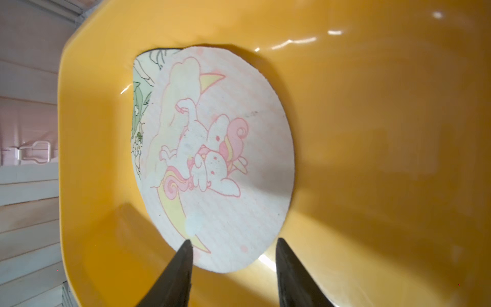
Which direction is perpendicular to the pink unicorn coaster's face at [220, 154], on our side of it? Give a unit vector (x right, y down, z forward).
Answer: x=-0.48, y=0.08, z=-0.87
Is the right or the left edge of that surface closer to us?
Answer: the right edge
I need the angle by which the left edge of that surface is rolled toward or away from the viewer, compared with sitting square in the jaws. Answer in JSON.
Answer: {"direction": "away", "degrees": 31}
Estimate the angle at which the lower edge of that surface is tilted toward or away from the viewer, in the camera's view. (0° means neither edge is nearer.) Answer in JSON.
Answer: {"direction": "away", "degrees": 6}
